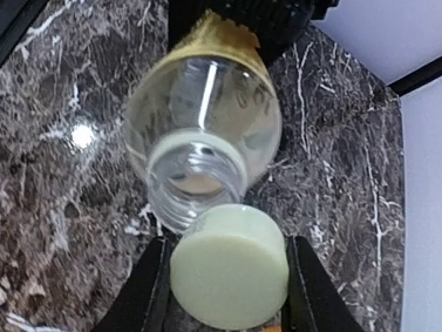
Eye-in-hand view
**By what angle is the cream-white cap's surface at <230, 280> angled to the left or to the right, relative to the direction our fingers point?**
4° to the left.

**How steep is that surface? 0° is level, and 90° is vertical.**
51°.

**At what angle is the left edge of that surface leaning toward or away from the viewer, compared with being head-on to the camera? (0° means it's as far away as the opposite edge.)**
5° away from the viewer.

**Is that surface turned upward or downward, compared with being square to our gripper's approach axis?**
Upward.

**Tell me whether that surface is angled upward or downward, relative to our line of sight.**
Downward.

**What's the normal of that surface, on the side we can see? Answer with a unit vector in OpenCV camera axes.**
[-0.09, 0.26, -0.96]

